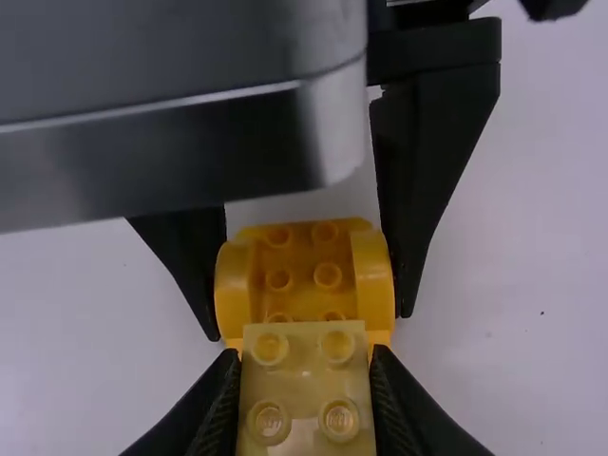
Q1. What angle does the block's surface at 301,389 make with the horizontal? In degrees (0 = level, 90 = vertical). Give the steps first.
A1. Normal (right, down, forward): (-0.07, -0.57, -0.82)
Up: (-0.06, -0.53, -0.85)
Result: 3°

